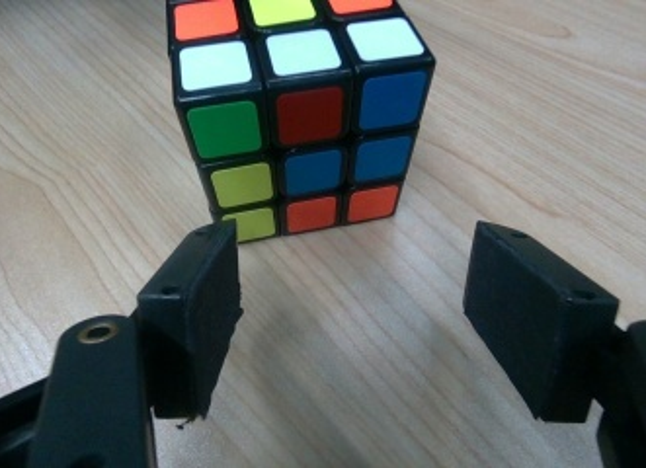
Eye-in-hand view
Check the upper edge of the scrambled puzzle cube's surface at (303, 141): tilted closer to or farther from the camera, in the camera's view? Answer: Closer to the camera
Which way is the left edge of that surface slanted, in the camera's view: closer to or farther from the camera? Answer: Closer to the camera
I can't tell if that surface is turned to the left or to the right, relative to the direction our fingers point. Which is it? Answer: To the right
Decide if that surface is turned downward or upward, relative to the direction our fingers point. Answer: Downward
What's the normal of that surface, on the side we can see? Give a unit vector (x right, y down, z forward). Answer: (0.24, 0.81, -0.53)
